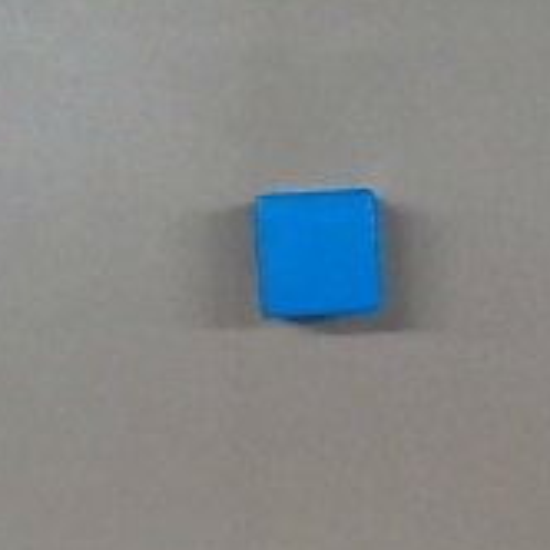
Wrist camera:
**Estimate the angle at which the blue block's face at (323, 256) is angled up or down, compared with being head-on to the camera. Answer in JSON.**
{"direction": "up", "degrees": 1}

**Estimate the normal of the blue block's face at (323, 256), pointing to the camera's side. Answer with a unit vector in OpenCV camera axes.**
x=-0.02, y=-0.01, z=-1.00

